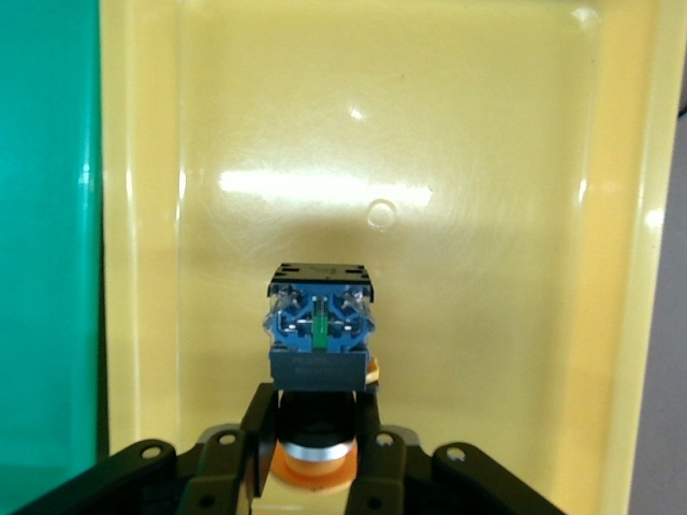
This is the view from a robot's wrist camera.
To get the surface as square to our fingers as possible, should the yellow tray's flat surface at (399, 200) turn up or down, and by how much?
Turn it 1° down
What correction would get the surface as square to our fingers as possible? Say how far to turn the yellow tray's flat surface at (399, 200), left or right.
0°
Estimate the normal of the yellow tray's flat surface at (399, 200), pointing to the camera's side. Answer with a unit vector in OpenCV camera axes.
(0.00, 0.10, -1.00)
